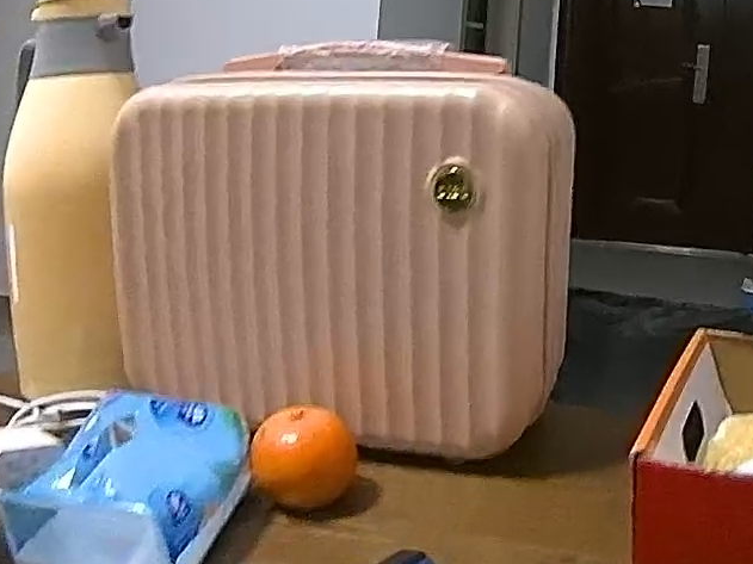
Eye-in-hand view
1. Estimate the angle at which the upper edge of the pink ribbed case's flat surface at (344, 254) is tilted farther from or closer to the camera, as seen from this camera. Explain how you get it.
Normal (right, down, forward): [-0.37, 0.22, -0.90]
Result: 12° closer to the camera
